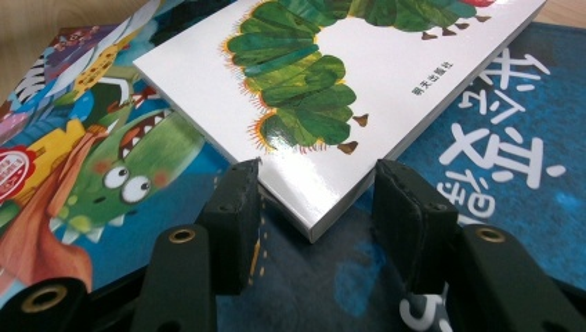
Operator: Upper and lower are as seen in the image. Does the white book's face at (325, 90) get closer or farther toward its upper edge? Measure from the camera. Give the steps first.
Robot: Normal (right, down, forward): x=-0.11, y=-0.54, z=-0.83
Result: Farther
